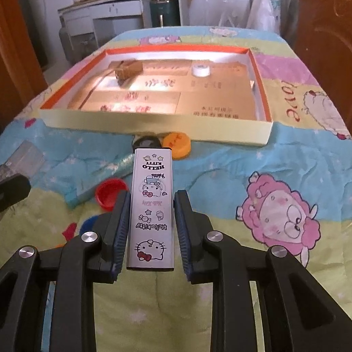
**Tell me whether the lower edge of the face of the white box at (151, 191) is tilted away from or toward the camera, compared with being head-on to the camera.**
Toward

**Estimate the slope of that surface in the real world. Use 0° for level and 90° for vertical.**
11 degrees

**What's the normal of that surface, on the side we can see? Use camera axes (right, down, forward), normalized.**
(0.09, -0.48, -0.87)

